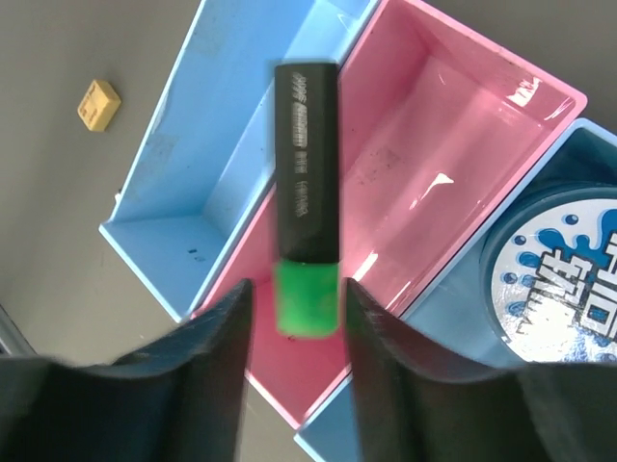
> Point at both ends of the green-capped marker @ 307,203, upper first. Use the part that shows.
308,63 and 307,337
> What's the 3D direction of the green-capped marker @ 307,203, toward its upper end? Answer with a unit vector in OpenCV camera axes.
(0.00, -0.99, -0.17)
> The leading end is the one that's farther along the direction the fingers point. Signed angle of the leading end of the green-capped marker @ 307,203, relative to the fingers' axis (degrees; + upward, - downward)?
50
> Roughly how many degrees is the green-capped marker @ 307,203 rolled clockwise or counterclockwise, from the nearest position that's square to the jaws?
0°.
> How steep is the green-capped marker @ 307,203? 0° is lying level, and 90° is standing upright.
0°.
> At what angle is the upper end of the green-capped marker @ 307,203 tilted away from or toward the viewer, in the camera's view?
6° toward the viewer.
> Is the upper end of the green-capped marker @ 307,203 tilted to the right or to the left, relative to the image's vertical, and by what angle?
0°.
